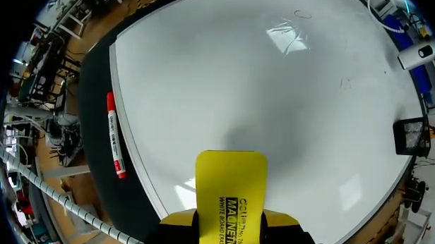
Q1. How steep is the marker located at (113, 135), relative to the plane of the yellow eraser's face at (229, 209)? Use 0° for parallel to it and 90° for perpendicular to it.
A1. 4 degrees

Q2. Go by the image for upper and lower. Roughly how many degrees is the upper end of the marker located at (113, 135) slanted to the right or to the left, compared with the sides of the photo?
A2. 7 degrees left

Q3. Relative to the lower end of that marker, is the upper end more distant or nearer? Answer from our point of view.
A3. more distant

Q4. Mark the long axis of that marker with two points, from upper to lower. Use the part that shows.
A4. (111, 92) and (122, 178)

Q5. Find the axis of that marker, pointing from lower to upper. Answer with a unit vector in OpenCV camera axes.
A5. x=-0.27, y=-0.94, z=0.21

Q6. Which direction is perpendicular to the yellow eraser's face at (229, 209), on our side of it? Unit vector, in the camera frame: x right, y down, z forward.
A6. x=-0.07, y=-0.26, z=-0.96

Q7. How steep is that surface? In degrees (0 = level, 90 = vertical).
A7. 6 degrees

